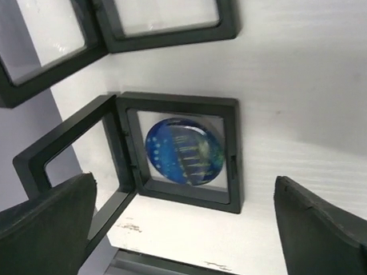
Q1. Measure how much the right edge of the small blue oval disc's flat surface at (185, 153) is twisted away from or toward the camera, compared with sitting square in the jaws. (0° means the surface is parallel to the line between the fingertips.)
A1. toward the camera by 16 degrees

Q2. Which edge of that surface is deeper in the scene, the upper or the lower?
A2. the lower edge

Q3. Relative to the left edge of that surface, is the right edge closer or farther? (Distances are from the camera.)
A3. closer

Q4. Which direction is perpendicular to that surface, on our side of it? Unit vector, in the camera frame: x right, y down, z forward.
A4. x=-0.31, y=0.44, z=-0.84

